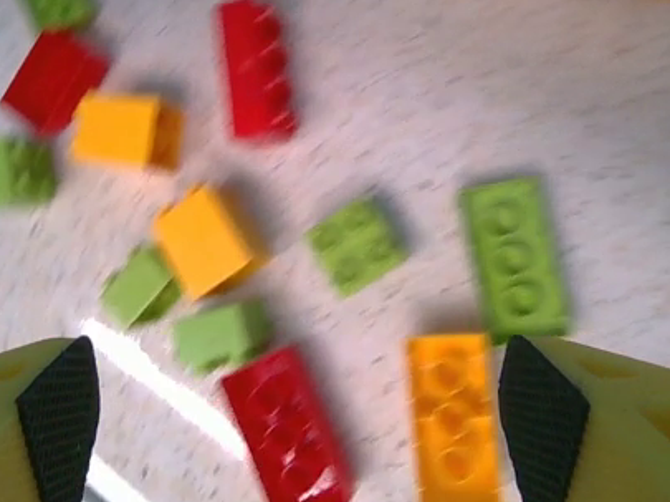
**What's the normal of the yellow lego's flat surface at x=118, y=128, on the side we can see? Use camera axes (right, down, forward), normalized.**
[-0.20, -0.02, -0.98]

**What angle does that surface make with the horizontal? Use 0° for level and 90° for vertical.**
2 degrees

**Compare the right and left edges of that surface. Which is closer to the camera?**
right

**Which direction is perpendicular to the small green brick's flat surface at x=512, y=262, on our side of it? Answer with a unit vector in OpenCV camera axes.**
[-0.25, 0.00, -0.97]

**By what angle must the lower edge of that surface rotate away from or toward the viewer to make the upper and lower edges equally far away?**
turn it toward the viewer by 1 degree

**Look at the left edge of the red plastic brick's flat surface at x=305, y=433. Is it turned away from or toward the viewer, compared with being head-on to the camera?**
away

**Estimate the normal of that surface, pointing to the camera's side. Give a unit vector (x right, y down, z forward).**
[-0.20, -0.02, -0.98]

